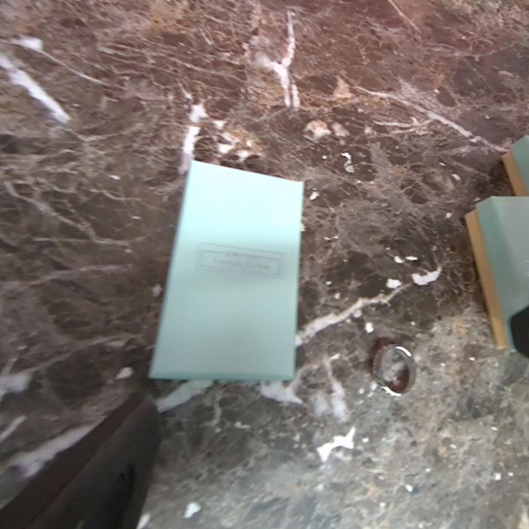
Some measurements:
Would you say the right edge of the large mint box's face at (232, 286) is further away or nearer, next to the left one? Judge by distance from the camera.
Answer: Further away
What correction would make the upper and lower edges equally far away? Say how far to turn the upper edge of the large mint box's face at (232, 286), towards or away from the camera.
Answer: Turn it 11 degrees towards the camera
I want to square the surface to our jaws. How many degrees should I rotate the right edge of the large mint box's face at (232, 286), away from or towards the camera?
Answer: Turn it 24 degrees towards the camera
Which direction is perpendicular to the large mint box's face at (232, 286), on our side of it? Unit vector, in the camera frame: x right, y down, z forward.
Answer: (0.22, -0.23, -0.95)
